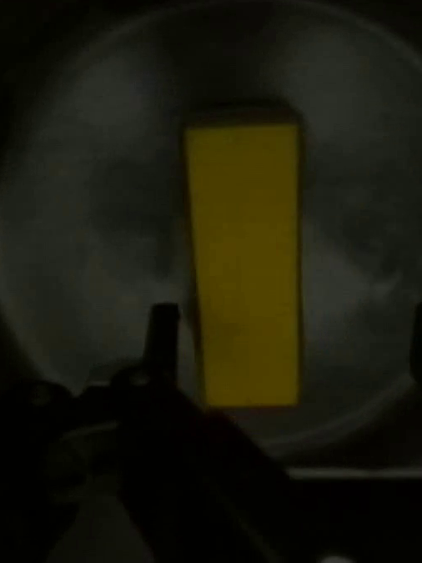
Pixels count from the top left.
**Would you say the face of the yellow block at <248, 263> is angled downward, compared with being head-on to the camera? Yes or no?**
yes

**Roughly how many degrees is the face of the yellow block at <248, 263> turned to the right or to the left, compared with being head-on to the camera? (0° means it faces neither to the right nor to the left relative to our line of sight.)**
right by 3°

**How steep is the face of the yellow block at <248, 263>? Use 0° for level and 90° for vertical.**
6°

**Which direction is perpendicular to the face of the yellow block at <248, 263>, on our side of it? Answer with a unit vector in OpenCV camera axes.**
x=-0.01, y=0.43, z=-0.90

